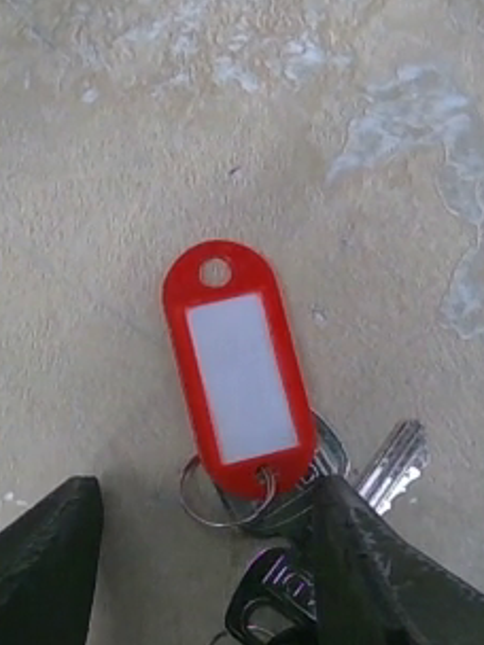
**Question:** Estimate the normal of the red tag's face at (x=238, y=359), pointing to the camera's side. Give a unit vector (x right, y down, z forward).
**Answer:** x=0.07, y=-0.22, z=-0.97

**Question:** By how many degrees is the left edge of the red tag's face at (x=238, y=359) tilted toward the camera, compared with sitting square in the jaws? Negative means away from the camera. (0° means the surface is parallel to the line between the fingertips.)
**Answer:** 4

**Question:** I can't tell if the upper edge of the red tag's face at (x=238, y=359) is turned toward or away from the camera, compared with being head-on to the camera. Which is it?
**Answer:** Away.

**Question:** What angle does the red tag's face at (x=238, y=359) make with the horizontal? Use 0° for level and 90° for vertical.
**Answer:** 6°.

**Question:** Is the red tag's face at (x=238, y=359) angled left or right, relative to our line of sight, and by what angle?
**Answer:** 4° right.

